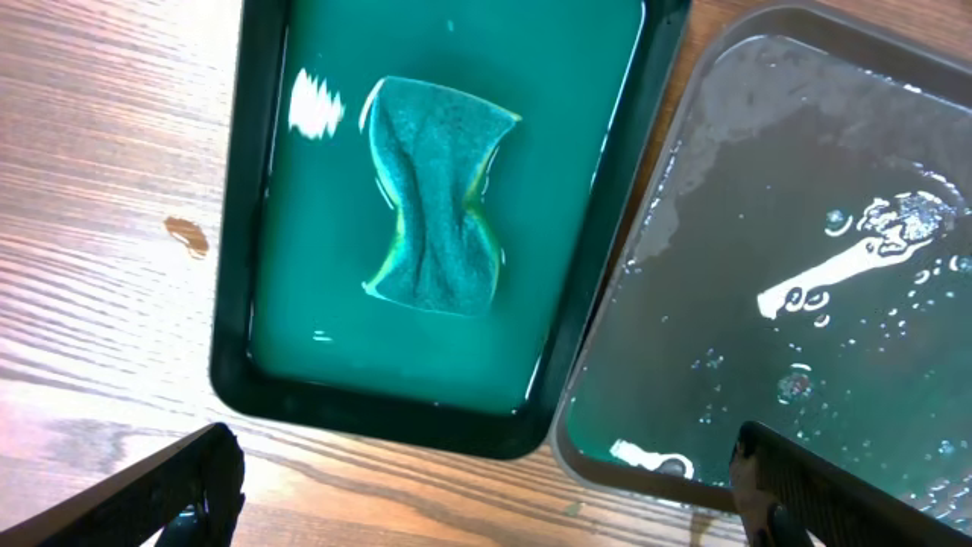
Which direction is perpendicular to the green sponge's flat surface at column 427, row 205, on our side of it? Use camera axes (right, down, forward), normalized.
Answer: (0.02, 0.30, -0.95)
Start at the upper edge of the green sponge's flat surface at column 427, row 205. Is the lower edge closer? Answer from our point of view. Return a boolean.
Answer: False
